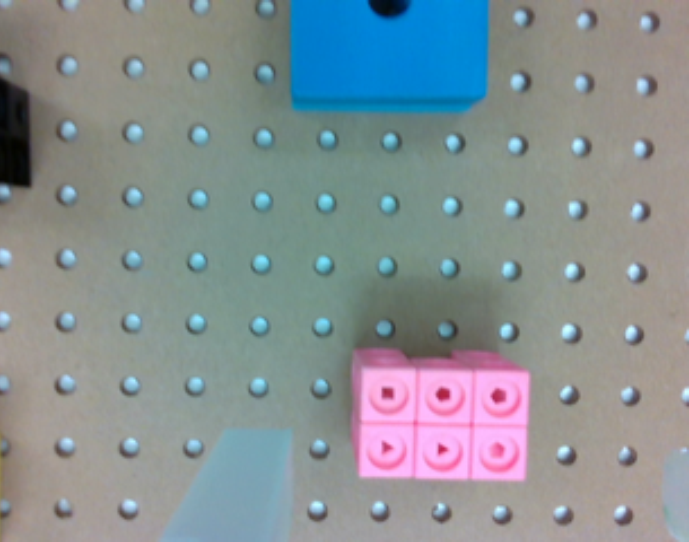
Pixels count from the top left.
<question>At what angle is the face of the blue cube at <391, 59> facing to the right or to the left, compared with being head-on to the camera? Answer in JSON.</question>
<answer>{"direction": "right", "degrees": 7}</answer>
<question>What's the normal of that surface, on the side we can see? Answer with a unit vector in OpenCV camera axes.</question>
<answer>(0.05, 0.06, -1.00)</answer>
